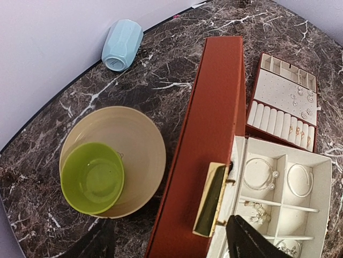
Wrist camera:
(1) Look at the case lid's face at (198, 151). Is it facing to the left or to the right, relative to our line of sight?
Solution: Left
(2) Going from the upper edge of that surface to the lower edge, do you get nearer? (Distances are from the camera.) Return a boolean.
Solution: True
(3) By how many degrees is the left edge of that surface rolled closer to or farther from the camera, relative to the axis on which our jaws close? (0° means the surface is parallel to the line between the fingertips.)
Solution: Farther by 17°
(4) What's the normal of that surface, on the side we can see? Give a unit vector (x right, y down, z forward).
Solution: x=-0.29, y=-0.45, z=-0.84
